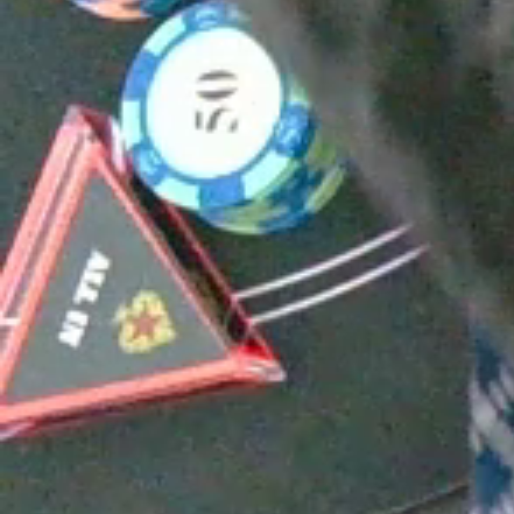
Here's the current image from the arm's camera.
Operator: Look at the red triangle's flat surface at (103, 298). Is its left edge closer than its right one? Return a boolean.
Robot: False
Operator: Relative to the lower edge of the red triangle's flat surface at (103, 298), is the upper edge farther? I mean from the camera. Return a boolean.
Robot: True
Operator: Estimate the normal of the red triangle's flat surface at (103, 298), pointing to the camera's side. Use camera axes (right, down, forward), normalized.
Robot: (-0.67, -0.15, -0.73)
